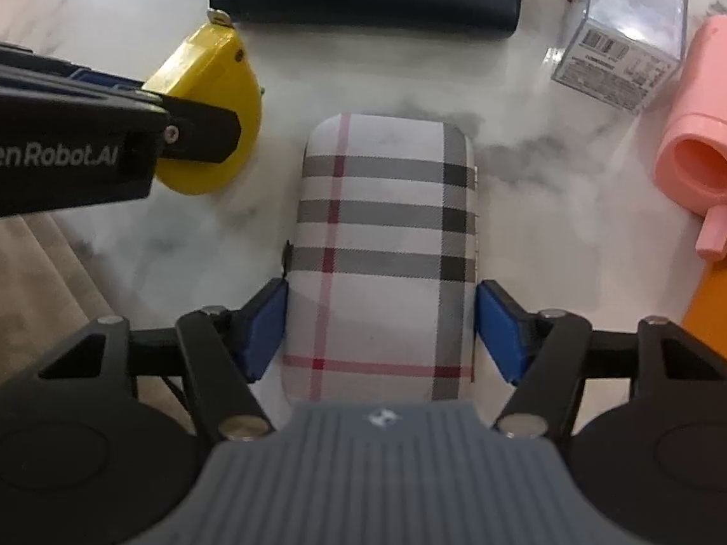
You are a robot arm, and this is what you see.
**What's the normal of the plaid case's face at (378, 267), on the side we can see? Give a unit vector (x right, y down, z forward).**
(-0.05, -0.21, -0.98)

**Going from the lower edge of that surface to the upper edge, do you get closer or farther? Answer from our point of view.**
Farther

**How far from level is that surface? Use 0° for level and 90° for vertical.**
2 degrees

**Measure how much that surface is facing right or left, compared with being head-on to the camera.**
Left by 1 degree

